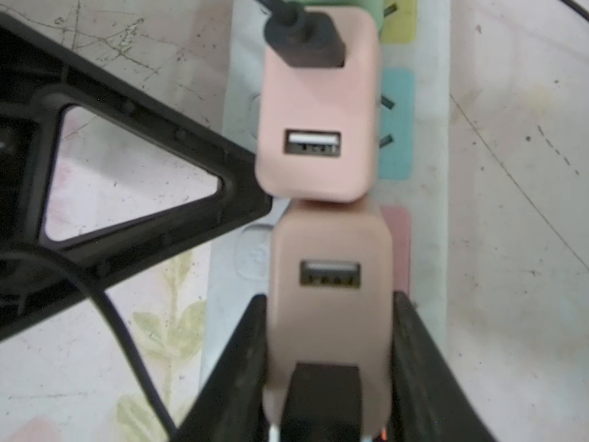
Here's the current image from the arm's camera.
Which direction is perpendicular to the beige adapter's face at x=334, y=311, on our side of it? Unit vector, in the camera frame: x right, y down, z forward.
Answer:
x=-0.14, y=0.13, z=-0.98
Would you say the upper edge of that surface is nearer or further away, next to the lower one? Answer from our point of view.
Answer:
Nearer
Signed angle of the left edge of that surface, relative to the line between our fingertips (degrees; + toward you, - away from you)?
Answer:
-3
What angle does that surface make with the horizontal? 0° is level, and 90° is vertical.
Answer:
4 degrees
